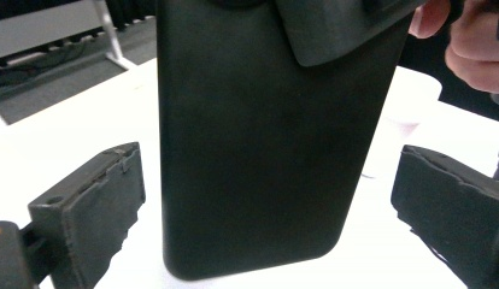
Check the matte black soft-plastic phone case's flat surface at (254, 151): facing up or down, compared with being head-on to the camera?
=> Down.
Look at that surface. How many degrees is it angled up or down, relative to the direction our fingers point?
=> 8° down.
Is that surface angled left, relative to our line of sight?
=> No.
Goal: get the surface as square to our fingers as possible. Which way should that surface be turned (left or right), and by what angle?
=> Turn it 13° left.
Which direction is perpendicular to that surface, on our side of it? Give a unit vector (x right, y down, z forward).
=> x=0.25, y=0.42, z=-0.87
